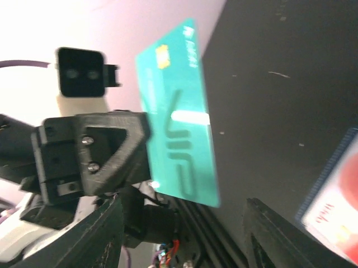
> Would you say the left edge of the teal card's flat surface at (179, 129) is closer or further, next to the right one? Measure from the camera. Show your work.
Normal (right, down, forward): x=-0.75, y=0.12, z=-0.65
Result: Further.
